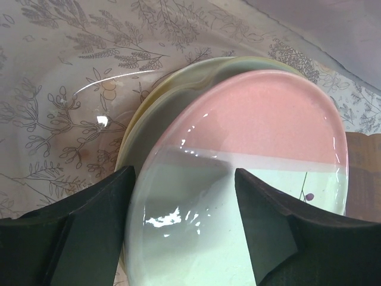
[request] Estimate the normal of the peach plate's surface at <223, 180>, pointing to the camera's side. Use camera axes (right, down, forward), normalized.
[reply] (0.46, 0.17, -0.87)
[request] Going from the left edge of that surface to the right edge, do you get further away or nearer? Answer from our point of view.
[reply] further away
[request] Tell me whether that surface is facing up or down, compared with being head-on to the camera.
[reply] down
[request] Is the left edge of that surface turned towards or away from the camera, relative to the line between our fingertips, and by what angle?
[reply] towards by 26°
